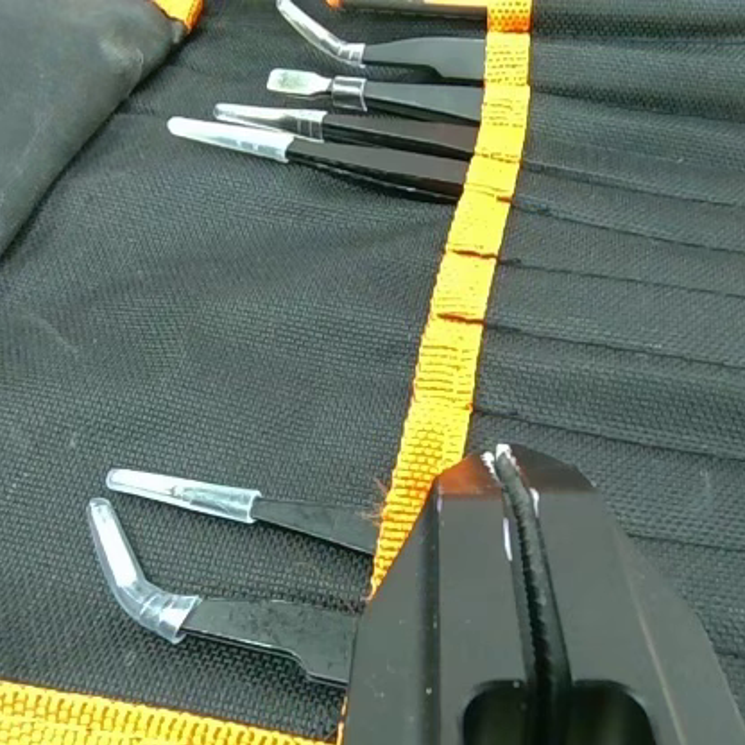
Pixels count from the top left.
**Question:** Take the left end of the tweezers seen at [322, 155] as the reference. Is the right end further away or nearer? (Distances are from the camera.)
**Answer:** Nearer.

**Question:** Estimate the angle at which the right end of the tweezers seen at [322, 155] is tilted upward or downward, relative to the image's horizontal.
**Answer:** Downward by 12 degrees.

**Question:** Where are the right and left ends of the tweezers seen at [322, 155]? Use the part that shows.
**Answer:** [464, 186] and [169, 122]

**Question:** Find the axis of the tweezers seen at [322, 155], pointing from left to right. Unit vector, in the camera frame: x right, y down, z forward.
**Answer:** (0.91, 0.26, -0.33)

